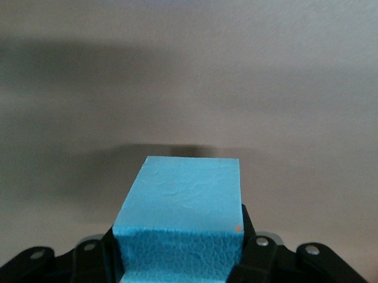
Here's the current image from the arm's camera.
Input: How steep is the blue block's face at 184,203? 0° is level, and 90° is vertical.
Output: 86 degrees
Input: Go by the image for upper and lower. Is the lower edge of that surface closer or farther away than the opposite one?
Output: Closer
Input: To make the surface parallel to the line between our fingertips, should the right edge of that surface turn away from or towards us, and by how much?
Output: 0 degrees
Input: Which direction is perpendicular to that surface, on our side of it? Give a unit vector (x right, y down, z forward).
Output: (-0.03, -0.88, -0.47)
